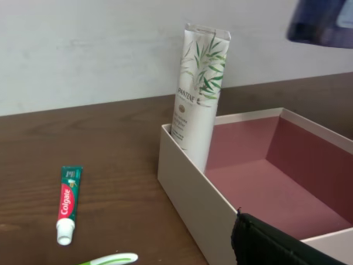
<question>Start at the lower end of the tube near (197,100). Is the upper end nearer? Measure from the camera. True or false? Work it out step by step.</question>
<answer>Ends: upper (207,23); lower (188,169)
Axis, lower to upper (right, down, forward): (0.08, -0.91, -0.41)
Result: True</answer>
